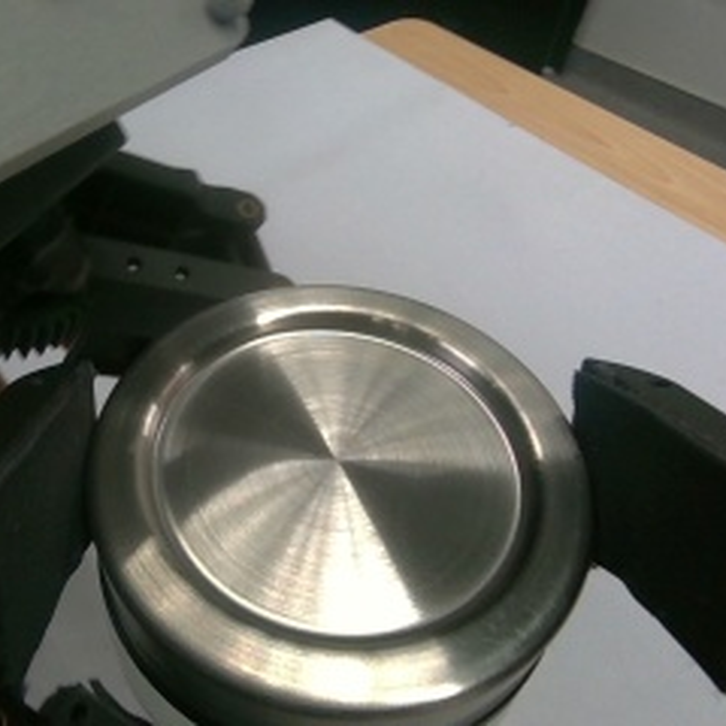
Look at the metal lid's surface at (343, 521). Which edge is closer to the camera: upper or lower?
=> the lower edge
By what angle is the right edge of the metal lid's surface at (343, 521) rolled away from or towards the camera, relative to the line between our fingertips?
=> away from the camera by 3°
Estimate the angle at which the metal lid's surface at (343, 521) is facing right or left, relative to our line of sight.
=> right by 9°
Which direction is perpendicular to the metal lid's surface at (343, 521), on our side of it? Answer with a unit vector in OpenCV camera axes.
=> (0.16, -0.60, -0.78)
